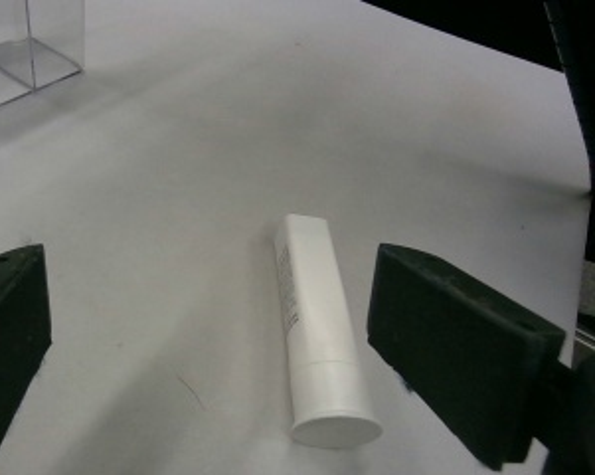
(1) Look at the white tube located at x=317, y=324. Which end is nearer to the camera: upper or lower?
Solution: Lower.
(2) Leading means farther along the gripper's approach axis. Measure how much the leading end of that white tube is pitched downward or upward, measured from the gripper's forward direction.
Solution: Up by 27 deg.
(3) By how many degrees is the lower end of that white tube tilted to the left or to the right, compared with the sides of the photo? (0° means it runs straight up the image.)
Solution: Right by 9 deg.
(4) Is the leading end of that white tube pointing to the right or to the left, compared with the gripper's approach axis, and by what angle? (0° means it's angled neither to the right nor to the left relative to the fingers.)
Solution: Right by 6 deg.
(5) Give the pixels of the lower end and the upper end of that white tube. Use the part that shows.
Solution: x=337, y=448 and x=299, y=213
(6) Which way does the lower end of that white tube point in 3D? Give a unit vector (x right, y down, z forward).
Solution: [0.10, 0.70, -0.71]
